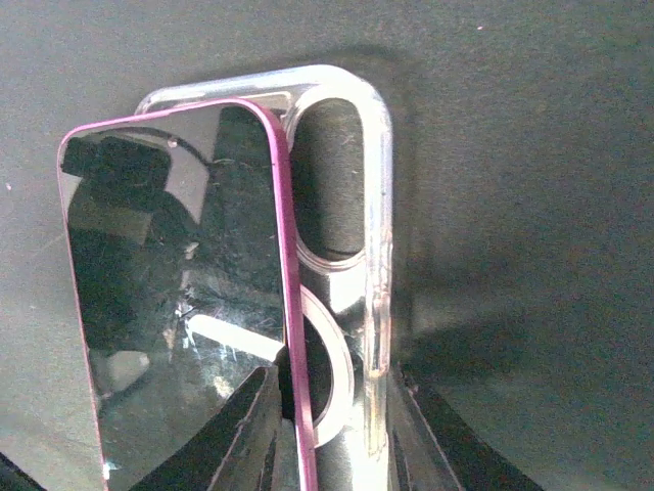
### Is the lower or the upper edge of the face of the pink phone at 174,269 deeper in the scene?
the lower edge

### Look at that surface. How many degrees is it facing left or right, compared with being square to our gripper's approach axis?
24° left

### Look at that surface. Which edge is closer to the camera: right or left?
the right edge

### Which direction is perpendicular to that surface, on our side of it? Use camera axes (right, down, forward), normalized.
[-0.39, 0.13, -0.91]

